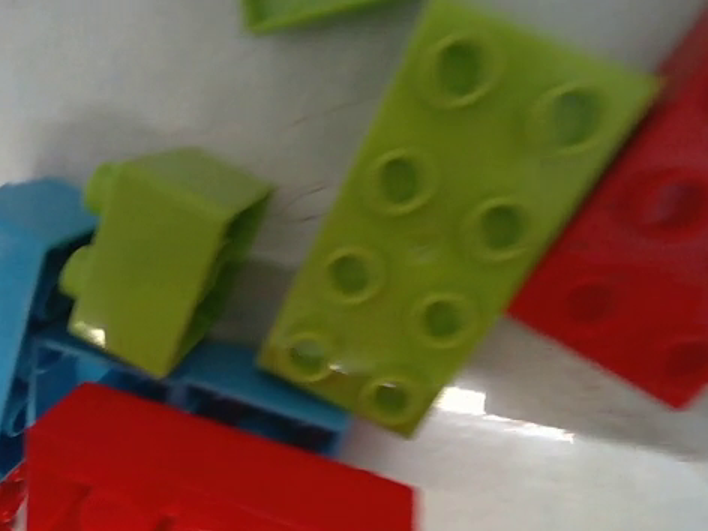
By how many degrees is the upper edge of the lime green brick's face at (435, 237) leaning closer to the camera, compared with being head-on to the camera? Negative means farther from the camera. 10
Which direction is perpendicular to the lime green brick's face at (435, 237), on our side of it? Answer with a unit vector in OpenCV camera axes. [-0.11, 0.22, -0.97]
